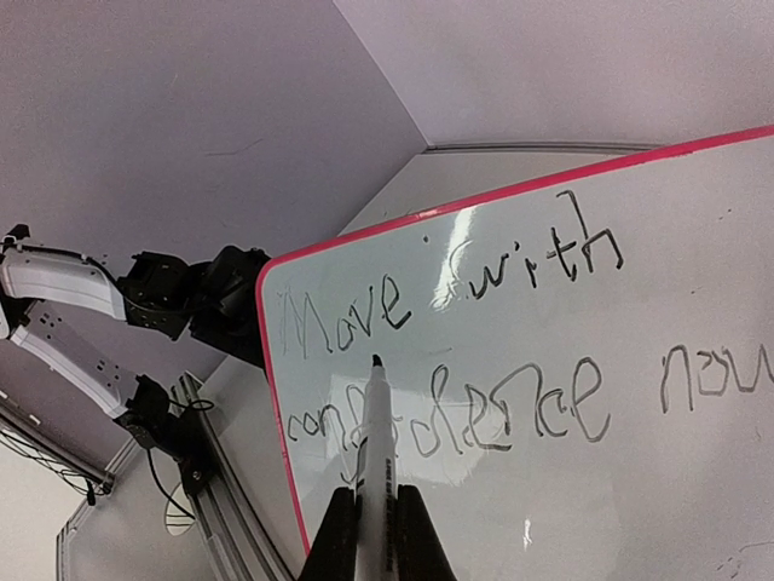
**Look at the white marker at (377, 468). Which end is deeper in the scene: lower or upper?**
upper

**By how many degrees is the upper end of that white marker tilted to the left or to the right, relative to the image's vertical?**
right by 1°

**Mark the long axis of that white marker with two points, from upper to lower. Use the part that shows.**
(379, 355) and (375, 580)

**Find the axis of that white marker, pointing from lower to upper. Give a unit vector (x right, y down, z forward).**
x=-0.01, y=-0.45, z=0.89

